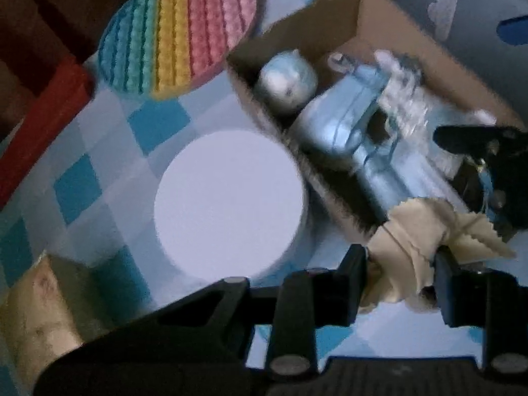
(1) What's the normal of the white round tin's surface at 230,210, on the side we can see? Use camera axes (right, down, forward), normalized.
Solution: [-0.21, -0.32, -0.92]
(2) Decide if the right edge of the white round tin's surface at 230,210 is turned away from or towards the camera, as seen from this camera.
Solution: towards
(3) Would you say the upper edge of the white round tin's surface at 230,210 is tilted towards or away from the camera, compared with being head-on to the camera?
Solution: away
